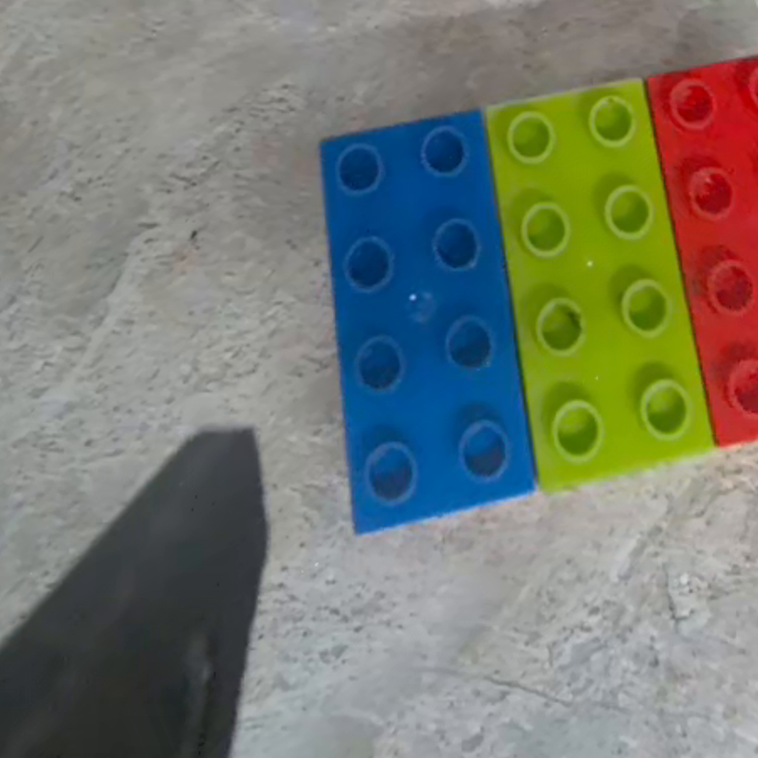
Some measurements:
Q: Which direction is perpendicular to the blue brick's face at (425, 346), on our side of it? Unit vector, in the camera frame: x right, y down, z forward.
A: (-0.11, 0.00, -0.99)
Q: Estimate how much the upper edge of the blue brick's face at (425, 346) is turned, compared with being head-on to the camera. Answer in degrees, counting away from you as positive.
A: 1
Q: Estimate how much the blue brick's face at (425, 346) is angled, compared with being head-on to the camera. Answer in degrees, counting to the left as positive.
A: 4
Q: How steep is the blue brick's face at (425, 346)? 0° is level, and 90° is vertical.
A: 0°.
